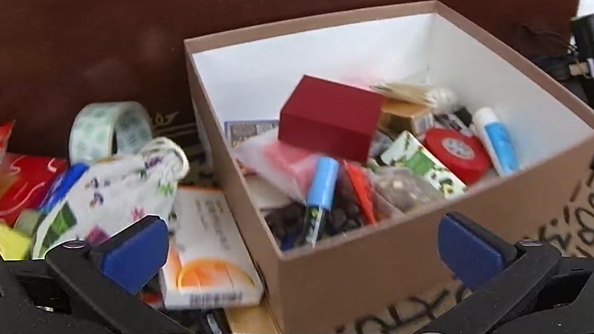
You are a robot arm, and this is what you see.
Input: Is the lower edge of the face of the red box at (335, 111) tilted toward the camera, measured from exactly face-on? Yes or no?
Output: Yes.
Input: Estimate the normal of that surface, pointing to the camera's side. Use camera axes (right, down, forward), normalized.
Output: (0.09, -0.69, -0.72)
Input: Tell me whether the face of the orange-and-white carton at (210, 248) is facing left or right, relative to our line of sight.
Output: Right.
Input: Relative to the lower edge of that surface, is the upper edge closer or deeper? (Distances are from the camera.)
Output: Deeper.
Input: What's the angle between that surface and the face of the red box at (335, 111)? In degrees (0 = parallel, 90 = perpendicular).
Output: 20 degrees.
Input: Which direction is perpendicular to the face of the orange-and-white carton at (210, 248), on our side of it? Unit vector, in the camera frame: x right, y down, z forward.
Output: (0.33, -0.81, -0.49)
